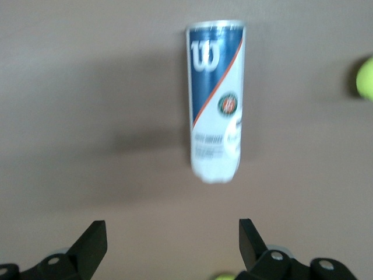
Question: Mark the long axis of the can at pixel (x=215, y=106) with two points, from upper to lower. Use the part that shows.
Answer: (x=214, y=20) and (x=216, y=183)

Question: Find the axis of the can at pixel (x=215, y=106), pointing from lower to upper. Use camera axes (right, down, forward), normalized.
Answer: (-0.06, -0.92, -0.38)

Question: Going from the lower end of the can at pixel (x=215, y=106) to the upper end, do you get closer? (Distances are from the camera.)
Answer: yes

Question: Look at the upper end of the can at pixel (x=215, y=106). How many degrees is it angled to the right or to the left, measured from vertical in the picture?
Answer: left by 1 degree

